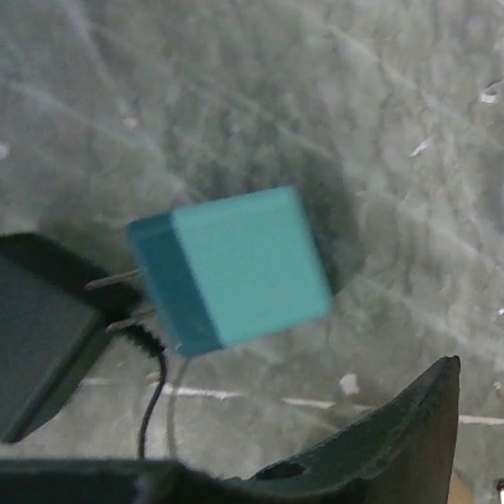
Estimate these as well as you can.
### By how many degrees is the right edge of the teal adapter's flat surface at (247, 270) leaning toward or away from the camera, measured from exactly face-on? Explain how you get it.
Normal (right, down, forward): (-0.07, 0.10, -0.99)
Result: 5 deg toward

